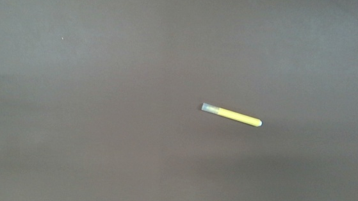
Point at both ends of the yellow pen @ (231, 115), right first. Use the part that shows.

(261, 124) and (202, 106)

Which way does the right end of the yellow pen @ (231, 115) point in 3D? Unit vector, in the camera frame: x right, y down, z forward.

[0.95, 0.29, 0.08]

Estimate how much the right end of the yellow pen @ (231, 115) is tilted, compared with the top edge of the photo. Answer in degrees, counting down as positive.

17

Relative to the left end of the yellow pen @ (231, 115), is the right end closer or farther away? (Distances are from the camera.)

farther away

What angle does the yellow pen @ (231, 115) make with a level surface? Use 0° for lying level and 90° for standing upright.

1 degree

